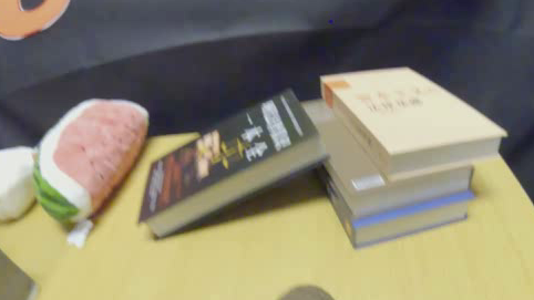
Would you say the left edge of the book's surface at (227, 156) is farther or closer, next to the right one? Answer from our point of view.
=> Farther
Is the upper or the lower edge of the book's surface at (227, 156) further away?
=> The upper edge
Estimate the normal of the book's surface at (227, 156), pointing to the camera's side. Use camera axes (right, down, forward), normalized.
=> [-0.44, -0.74, -0.51]
